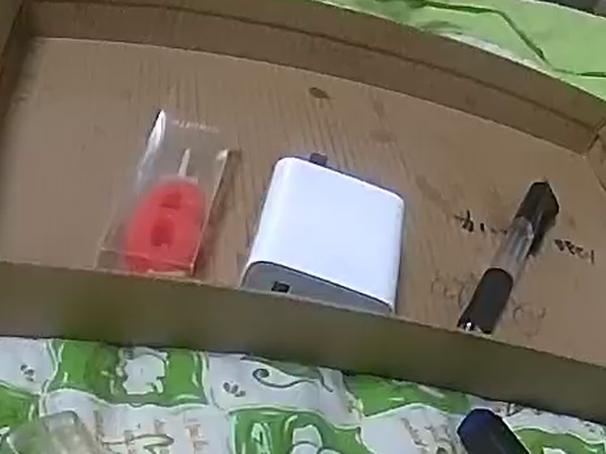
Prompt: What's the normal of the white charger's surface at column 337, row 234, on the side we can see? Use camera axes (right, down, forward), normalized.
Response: (0.31, -0.69, -0.66)

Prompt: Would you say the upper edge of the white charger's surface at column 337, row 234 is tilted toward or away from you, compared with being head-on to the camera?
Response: Away from me

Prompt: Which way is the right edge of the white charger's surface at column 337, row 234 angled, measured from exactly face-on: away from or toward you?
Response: Away from me

